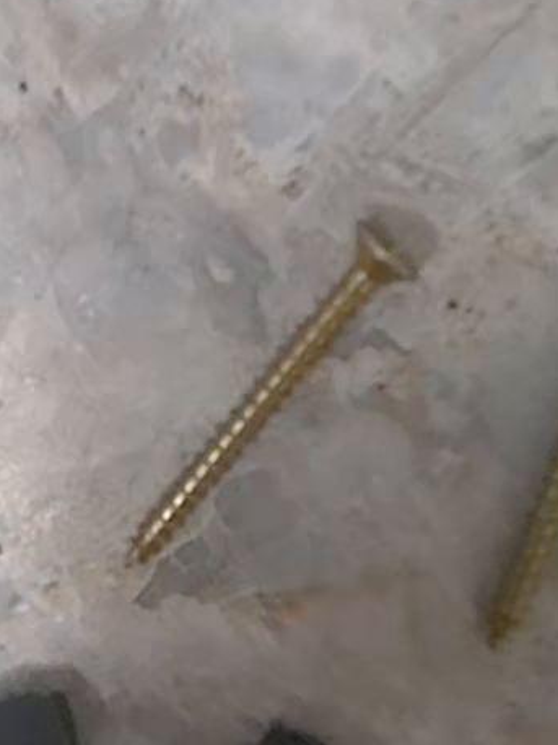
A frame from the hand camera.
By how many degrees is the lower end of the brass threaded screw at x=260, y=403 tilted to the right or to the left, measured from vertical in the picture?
Left by 39 deg
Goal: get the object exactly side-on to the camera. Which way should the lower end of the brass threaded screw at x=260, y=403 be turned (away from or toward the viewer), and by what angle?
Turn it toward the viewer by 19 deg
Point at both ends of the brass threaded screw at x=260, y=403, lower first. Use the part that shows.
x=131, y=562 and x=392, y=243
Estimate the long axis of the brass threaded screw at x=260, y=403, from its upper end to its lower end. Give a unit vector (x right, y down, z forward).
[-0.63, 0.72, 0.29]
